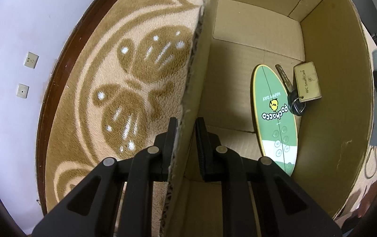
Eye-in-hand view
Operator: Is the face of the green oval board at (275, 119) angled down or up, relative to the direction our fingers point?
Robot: Up
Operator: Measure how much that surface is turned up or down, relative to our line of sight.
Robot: 2° down
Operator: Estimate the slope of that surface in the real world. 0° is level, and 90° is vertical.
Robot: 2°
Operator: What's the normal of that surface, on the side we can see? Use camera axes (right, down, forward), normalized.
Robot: [-0.10, 0.03, -0.99]
